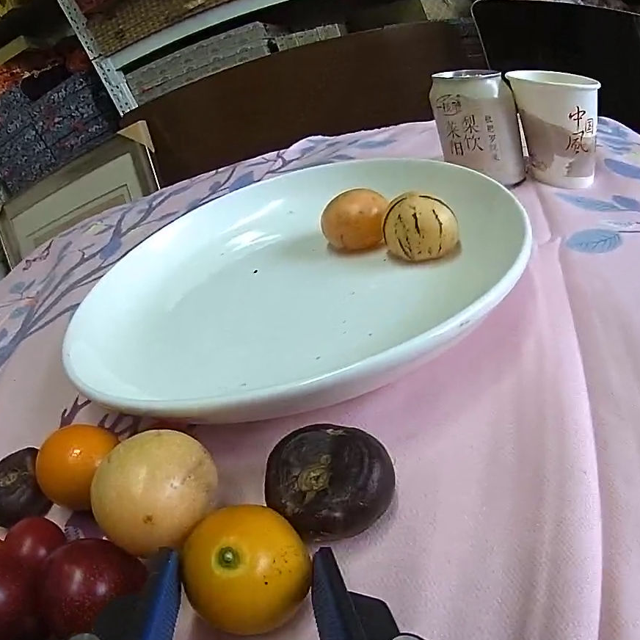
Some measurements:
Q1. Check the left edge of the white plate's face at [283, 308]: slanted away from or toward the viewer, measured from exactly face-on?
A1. Away from the viewer.

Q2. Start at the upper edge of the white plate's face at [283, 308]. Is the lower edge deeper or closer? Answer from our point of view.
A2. Closer.

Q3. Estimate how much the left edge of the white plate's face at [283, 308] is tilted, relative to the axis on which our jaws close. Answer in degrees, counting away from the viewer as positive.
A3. 20

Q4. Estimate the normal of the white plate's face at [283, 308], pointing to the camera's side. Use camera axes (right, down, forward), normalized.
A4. x=-0.24, y=-0.80, z=-0.54

